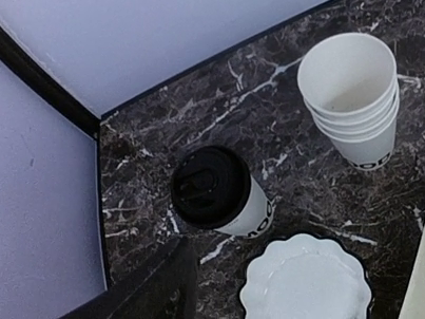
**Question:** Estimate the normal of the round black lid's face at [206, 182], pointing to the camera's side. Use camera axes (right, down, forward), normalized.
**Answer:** [-0.42, -0.42, -0.81]

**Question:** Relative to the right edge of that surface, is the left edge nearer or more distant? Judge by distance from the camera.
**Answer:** More distant.

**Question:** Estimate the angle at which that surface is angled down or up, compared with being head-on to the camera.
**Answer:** 24 degrees up.

